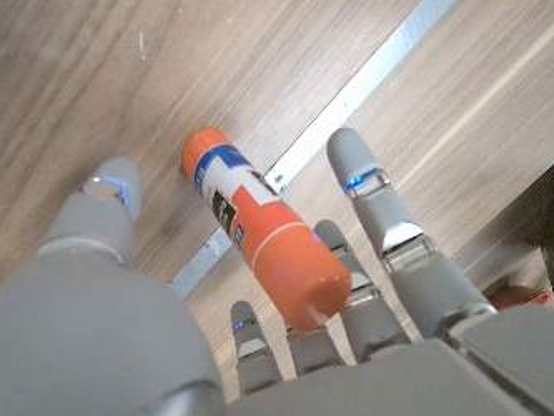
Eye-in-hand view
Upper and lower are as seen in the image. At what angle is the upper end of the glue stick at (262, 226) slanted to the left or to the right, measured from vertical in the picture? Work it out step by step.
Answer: Ends: upper (194, 135); lower (330, 316)
Result: To the left by 37 deg.
